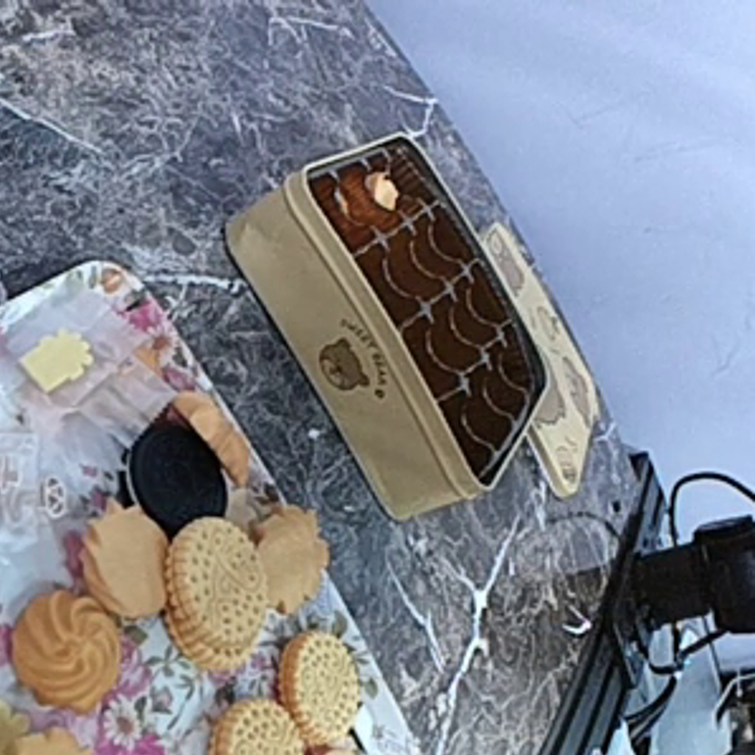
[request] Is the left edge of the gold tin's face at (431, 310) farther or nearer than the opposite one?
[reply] nearer
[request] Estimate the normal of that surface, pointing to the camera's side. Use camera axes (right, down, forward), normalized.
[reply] x=0.78, y=-0.37, z=-0.50
